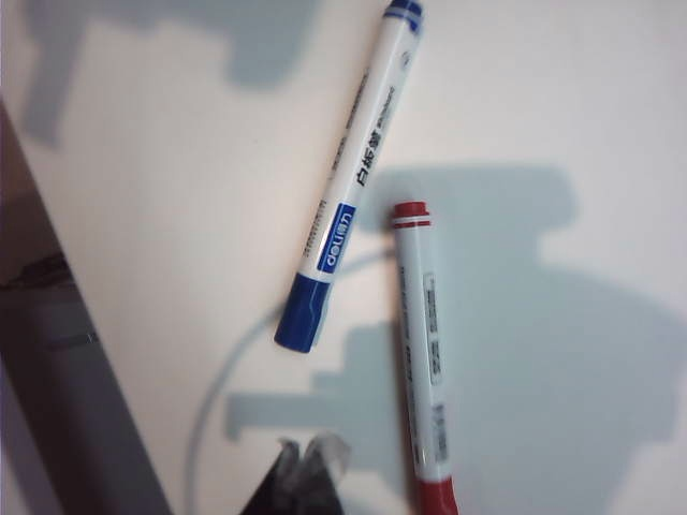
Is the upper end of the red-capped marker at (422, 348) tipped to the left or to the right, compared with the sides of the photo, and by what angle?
4 degrees left.
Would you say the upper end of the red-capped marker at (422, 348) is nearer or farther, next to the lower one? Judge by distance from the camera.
Nearer.
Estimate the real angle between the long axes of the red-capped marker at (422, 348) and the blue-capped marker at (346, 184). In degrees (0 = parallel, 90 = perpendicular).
24 degrees.
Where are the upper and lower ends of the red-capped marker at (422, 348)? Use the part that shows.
(412, 201) and (433, 514)
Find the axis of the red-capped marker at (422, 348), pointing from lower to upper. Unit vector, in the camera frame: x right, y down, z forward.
(-0.08, -0.99, -0.11)
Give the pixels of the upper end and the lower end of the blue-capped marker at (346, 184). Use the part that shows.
(411, 0) and (288, 348)
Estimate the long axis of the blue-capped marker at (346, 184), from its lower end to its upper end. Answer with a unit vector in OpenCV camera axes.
(0.33, -0.93, -0.15)
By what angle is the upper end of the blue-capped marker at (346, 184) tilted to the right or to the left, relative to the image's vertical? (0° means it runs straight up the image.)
19 degrees right.
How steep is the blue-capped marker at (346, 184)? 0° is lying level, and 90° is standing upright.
1 degree.
